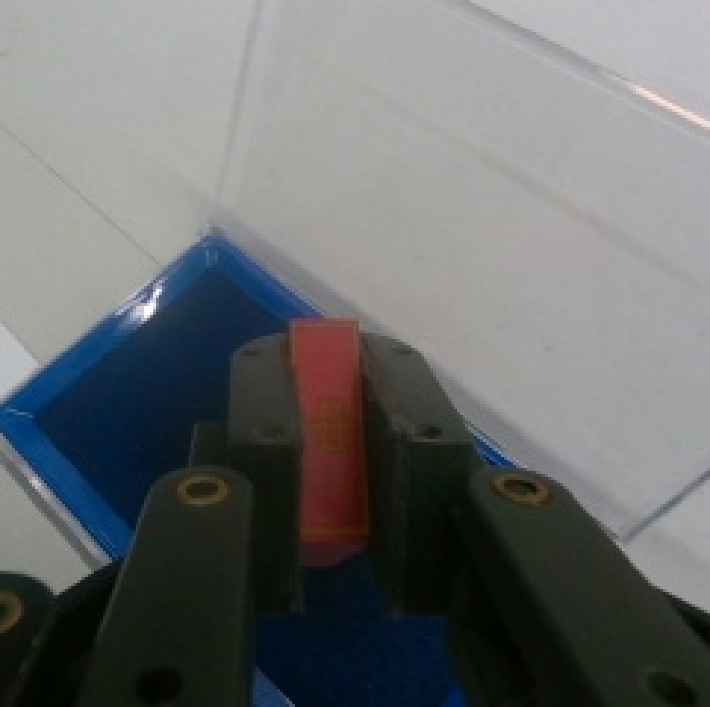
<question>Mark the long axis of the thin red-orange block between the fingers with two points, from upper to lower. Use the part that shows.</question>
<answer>(326, 320) and (344, 563)</answer>
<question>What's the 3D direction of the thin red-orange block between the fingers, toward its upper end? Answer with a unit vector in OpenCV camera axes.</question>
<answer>x=-0.09, y=-0.90, z=0.43</answer>
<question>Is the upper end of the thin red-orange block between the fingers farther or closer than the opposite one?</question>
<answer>farther</answer>
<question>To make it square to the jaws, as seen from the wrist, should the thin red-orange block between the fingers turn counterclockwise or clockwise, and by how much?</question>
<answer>turn it clockwise by 2 deg</answer>
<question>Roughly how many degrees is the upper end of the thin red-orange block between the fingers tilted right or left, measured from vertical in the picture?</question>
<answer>left by 4 deg</answer>
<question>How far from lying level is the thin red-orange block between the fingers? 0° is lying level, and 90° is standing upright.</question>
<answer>3 deg</answer>
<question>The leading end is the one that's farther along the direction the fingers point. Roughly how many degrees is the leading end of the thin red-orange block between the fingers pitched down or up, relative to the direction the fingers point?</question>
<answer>up by 47 deg</answer>
